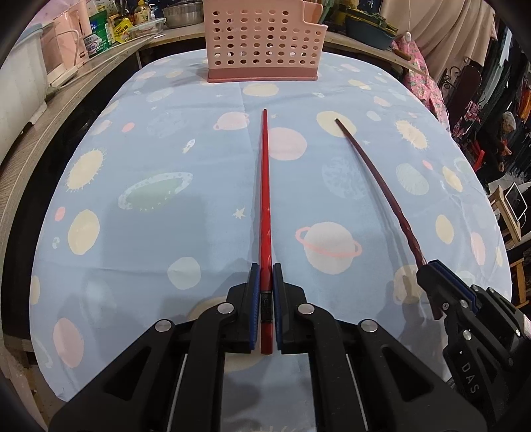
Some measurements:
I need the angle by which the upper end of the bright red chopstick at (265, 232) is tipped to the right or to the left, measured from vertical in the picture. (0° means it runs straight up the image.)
0°
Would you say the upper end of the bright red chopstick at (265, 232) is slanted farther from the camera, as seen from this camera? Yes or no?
Yes
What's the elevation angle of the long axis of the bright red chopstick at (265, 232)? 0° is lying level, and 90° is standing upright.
4°
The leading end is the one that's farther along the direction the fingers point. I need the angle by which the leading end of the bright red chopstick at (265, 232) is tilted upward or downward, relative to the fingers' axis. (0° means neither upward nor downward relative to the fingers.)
43° up
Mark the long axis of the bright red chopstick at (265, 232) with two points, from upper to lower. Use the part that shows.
(264, 109) and (266, 354)
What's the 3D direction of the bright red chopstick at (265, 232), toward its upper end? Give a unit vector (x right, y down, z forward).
x=-0.01, y=-0.85, z=0.53
